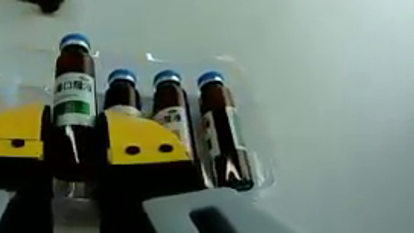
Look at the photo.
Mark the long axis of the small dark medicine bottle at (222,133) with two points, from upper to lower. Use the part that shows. (207,72) and (235,193)
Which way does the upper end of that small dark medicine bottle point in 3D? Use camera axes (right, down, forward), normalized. [-0.21, -0.85, 0.49]
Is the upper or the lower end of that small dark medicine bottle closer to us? the lower end
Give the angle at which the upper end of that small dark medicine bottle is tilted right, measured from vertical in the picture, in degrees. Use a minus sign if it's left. -13
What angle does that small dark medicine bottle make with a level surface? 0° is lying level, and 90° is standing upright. 1°
